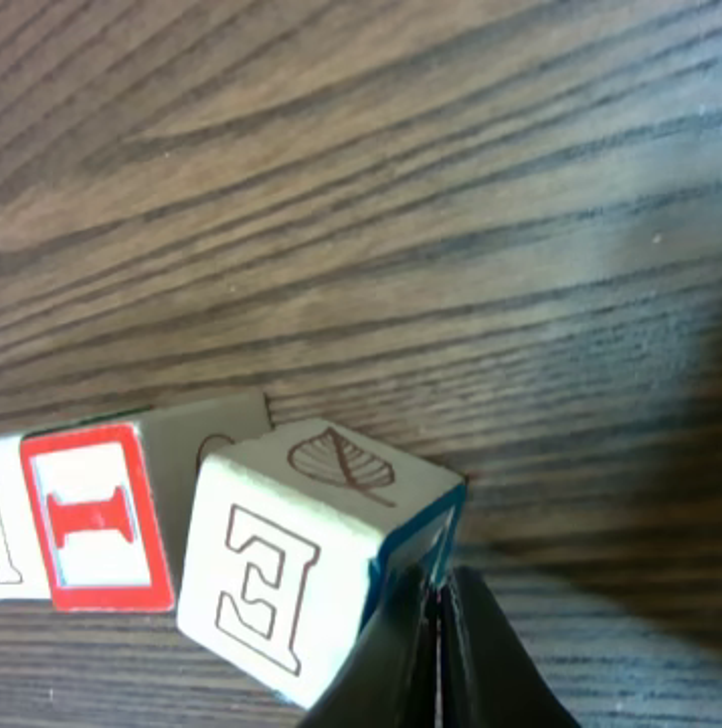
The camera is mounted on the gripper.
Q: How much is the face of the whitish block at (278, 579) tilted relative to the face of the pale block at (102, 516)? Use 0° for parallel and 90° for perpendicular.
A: 3°
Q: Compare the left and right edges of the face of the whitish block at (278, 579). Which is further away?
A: The left edge
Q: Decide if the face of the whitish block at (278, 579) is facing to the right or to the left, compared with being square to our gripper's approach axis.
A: To the left
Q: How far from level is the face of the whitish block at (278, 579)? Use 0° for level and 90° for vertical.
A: 3°
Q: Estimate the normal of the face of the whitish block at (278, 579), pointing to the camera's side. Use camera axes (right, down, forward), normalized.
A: [-0.51, 0.06, -0.86]
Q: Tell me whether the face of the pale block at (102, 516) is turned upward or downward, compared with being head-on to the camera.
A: Downward
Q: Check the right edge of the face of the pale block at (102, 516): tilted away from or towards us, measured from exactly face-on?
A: Towards us
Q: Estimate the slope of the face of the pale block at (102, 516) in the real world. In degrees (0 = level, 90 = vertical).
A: 0°
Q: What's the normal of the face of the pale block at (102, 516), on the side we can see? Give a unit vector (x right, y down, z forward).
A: [-0.51, 0.11, -0.85]
